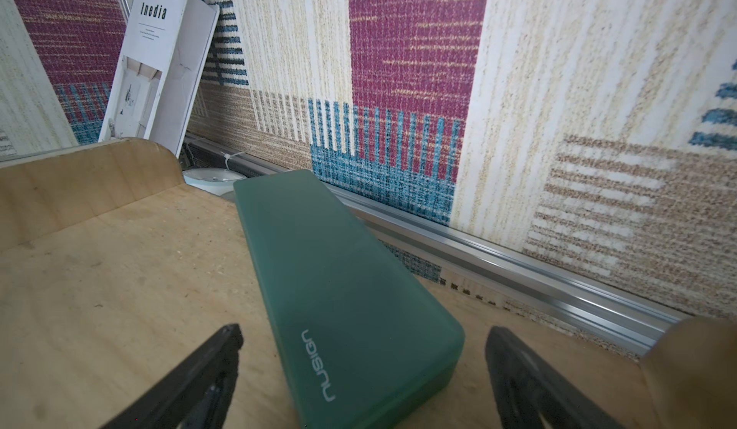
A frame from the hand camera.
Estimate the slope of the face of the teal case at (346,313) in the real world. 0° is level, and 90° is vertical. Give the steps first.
Normal (right, down, forward): x=0.03, y=-0.85, z=-0.53
Up: x=0.03, y=-0.85, z=-0.52
Result: 0°
